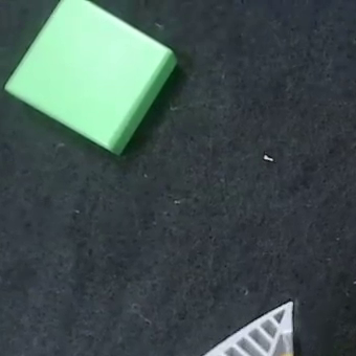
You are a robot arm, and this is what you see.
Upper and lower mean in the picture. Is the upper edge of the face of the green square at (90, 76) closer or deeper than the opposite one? deeper
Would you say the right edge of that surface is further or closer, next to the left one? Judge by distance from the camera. closer
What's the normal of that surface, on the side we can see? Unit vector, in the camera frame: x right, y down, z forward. (-0.21, -0.17, -0.96)
